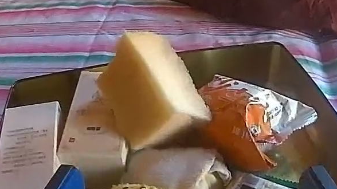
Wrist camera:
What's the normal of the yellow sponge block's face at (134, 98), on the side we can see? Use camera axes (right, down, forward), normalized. x=-0.56, y=0.21, z=-0.81
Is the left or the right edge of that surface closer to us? Right.
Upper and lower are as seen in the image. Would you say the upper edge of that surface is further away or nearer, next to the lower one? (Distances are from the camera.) Nearer.
